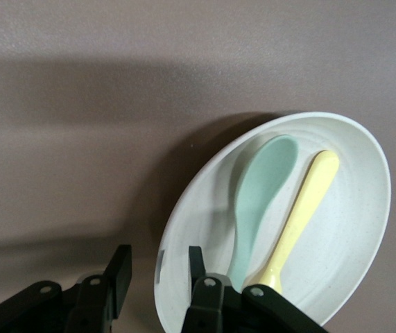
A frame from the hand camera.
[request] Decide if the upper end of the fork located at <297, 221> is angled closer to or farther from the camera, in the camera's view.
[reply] closer
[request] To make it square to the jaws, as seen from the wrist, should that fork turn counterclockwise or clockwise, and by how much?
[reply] turn it CCW by 24°
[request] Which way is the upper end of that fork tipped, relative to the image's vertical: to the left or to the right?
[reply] right
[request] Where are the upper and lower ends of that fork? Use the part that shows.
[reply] <334, 152> and <261, 289>
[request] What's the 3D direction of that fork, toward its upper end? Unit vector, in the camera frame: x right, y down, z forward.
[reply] x=0.40, y=-0.91, z=-0.11
